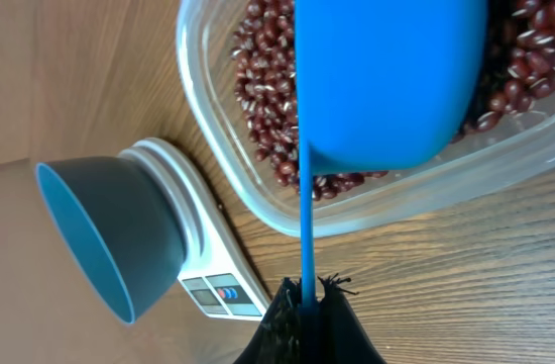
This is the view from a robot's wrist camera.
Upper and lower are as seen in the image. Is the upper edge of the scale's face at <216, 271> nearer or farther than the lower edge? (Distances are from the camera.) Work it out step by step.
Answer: Normal (right, down, forward): (-0.64, 0.45, -0.62)
Result: nearer
